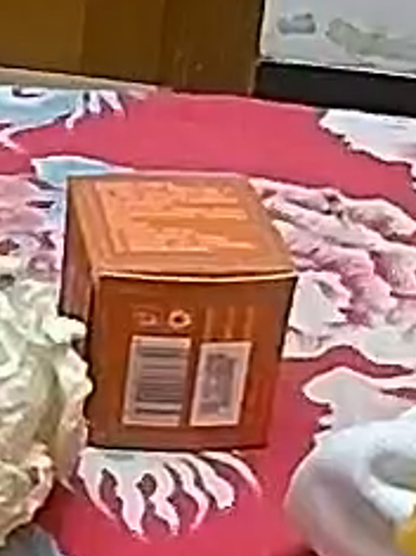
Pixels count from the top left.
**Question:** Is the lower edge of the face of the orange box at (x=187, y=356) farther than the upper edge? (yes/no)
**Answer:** Yes

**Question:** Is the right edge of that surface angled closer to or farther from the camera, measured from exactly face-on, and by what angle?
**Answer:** 14° farther

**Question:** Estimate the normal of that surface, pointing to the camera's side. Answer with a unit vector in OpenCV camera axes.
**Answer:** (0.22, 0.46, -0.86)

